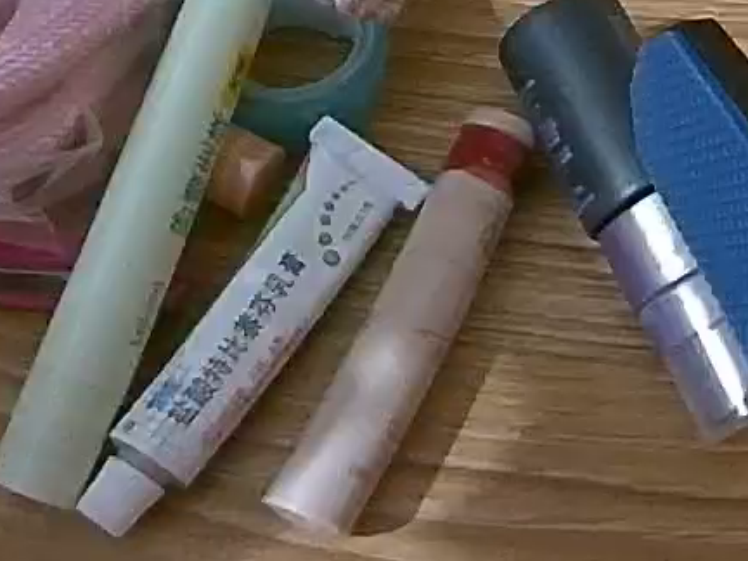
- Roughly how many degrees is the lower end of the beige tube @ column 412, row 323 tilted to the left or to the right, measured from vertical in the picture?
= 25° to the left.
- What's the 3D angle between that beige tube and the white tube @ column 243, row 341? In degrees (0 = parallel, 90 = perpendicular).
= 7°.
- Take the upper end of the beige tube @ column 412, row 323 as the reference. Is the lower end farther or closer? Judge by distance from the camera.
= Closer.
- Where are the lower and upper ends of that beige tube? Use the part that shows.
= column 306, row 529 and column 504, row 109
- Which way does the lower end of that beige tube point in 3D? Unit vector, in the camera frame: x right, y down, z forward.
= x=-0.39, y=0.85, z=-0.36
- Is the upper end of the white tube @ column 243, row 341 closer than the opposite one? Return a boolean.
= False
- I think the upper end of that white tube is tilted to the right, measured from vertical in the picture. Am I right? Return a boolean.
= True
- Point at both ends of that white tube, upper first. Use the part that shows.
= column 381, row 148 and column 95, row 523
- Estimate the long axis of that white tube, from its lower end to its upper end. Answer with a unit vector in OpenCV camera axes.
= x=0.49, y=-0.78, z=0.39
